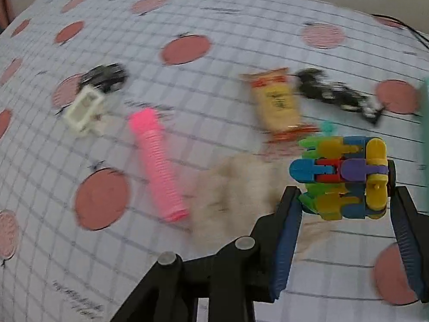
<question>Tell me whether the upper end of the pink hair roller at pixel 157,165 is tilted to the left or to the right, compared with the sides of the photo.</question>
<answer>left</answer>
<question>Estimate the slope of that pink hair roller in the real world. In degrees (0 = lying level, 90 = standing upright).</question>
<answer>3°</answer>
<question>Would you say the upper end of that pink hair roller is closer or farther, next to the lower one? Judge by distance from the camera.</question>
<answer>farther</answer>
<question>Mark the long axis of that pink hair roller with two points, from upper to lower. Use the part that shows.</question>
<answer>144,109 and 175,221</answer>
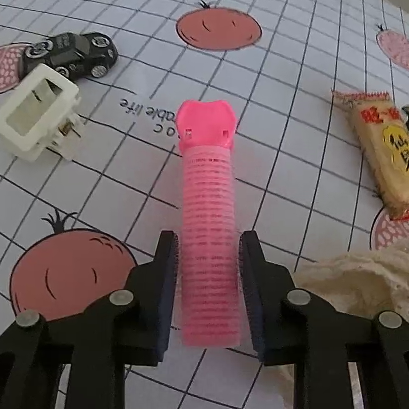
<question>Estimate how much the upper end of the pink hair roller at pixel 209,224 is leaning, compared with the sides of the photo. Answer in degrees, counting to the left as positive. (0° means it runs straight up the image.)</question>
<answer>2</answer>
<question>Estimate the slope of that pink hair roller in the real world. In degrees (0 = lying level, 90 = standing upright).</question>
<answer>5°</answer>
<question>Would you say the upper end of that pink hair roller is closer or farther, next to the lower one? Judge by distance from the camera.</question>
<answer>farther</answer>
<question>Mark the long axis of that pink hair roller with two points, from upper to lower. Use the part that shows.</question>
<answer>205,99 and 213,348</answer>
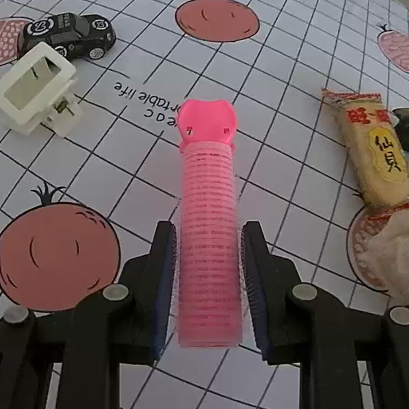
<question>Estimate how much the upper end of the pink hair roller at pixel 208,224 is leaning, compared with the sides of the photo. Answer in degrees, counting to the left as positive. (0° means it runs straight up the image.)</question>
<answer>0</answer>
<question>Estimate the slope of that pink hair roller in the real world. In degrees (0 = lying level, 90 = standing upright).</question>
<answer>1°</answer>
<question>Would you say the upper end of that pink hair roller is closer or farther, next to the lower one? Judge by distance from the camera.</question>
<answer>farther</answer>
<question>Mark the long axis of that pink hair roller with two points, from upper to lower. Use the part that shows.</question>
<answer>208,100 and 207,348</answer>
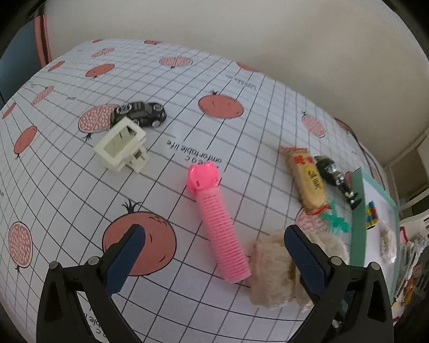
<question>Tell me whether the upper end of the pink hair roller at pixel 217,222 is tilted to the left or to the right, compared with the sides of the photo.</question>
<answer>left</answer>
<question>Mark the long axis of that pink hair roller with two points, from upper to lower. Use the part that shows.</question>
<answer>197,162 and 238,281</answer>
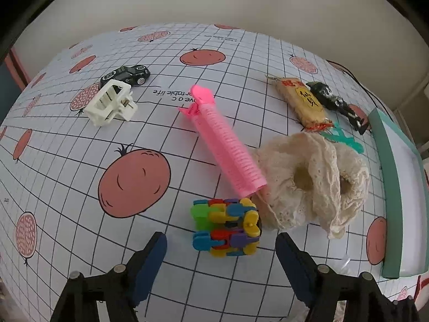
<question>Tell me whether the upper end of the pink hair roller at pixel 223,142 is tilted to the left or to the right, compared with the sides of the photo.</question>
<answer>left</answer>
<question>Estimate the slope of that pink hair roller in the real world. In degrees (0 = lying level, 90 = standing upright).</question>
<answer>1°</answer>
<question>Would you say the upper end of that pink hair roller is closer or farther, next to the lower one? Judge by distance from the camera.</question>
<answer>farther</answer>
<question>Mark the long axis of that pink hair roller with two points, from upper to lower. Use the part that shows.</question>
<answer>188,88 and 255,197</answer>
